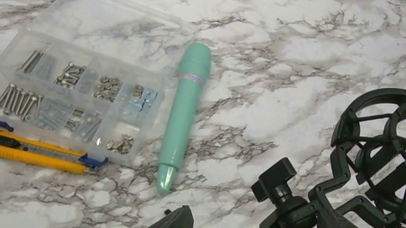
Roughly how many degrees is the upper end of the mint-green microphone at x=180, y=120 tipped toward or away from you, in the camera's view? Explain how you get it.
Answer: Ends: upper x=201, y=43; lower x=161, y=194
Axis, lower to upper (right, down, forward): (0.22, -0.86, 0.46)
Result: away by 27°
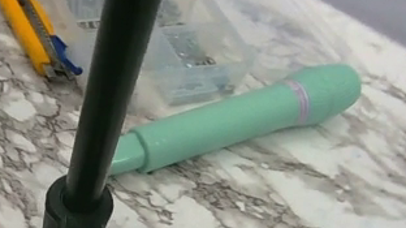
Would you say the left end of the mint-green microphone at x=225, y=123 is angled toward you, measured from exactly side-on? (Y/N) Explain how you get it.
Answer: Ends: left x=107, y=160; right x=360, y=80
Axis, right to left (right, down, forward): (-0.80, 0.23, -0.55)
Result: Y
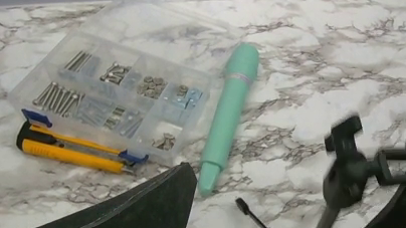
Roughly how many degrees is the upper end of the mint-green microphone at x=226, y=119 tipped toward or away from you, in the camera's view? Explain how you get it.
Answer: Ends: upper x=248, y=44; lower x=203, y=195
Axis, lower to upper (right, down, forward): (0.27, -0.82, 0.51)
Result: away by 32°
